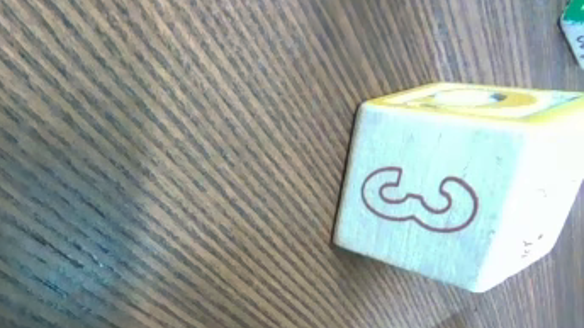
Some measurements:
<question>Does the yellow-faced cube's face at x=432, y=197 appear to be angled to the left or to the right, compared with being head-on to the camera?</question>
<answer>To the left.</answer>
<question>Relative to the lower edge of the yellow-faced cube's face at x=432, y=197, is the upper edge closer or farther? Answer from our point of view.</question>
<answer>Closer.</answer>
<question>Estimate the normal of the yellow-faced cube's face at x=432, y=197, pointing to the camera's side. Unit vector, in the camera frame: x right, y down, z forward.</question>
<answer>x=-0.58, y=0.16, z=-0.80</answer>
